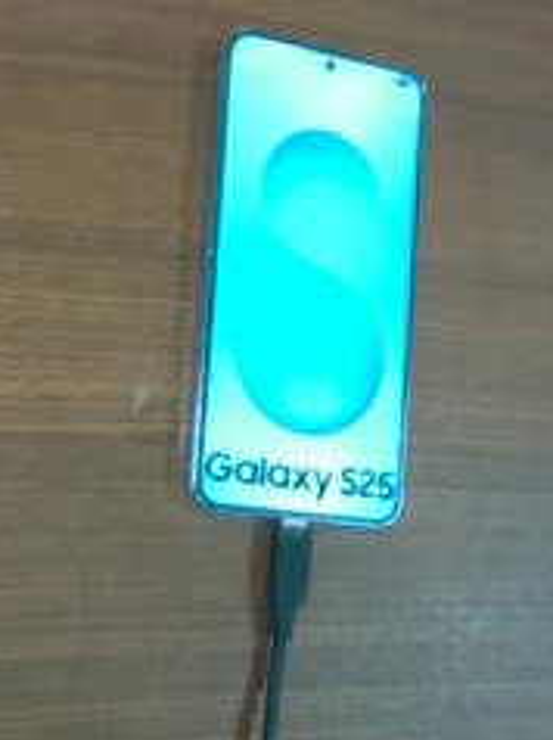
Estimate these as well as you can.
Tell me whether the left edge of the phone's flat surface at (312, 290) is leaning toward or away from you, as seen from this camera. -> toward me
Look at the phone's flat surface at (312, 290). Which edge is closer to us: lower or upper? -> the lower edge
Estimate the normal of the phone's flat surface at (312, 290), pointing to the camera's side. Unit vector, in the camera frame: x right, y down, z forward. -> [0.42, -0.19, -0.89]
